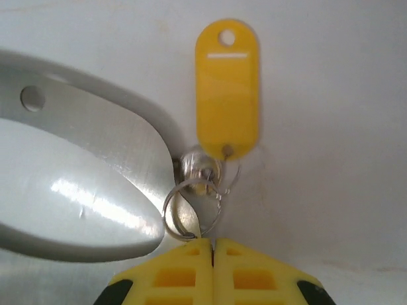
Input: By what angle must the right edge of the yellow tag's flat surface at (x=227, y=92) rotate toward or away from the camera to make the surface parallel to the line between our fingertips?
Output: Turn it 2° away from the camera.
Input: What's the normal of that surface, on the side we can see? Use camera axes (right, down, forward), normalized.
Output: [-0.08, 0.10, -0.99]
